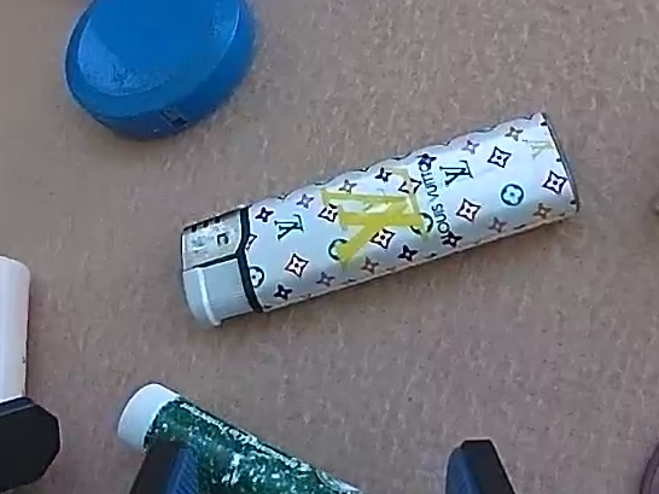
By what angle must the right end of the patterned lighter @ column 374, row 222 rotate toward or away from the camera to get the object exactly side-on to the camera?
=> Turn it away from the camera by 7 deg.
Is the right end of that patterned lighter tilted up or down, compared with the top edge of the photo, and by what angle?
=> Up by 17 deg.
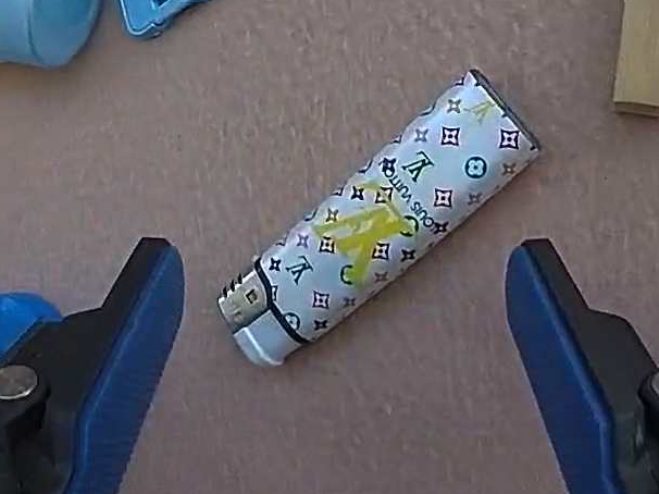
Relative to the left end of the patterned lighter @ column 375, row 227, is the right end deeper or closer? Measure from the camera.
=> Closer.
